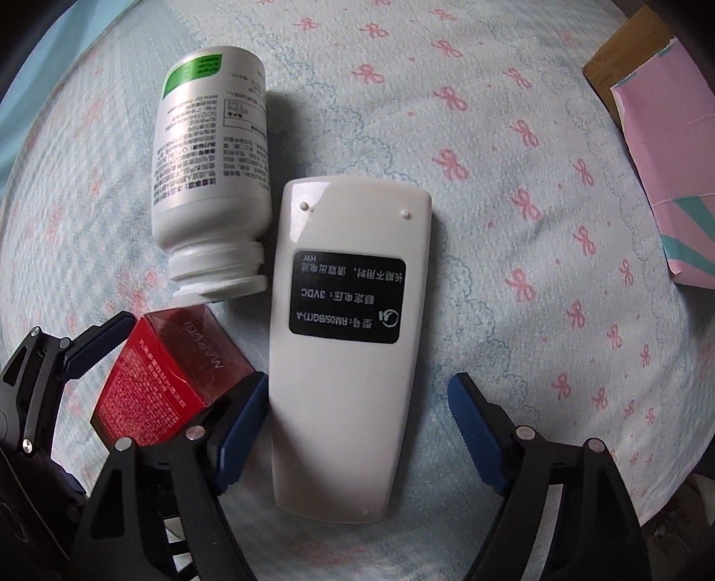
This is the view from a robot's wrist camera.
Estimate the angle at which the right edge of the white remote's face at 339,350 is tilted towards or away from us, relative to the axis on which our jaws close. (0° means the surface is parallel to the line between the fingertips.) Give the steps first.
Normal (right, down, forward): [-0.03, 0.04, -1.00]
Line between the fingertips: [1.00, 0.00, 0.00]
Result: 2 degrees towards us

